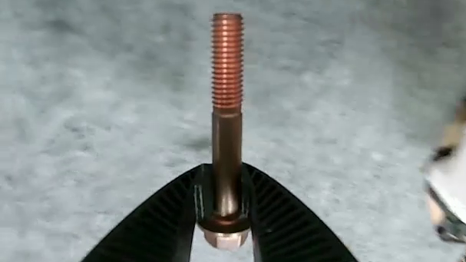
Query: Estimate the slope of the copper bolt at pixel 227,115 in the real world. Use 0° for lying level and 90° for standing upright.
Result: 11°
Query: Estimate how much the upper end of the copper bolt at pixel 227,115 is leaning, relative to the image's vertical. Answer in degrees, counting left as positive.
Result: 0
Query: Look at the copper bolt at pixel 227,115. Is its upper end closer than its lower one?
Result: yes
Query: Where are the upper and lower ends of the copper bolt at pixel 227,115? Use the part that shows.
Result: 226,13 and 228,217
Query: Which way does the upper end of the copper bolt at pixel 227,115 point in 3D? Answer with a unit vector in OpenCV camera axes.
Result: [0.00, -0.97, -0.25]
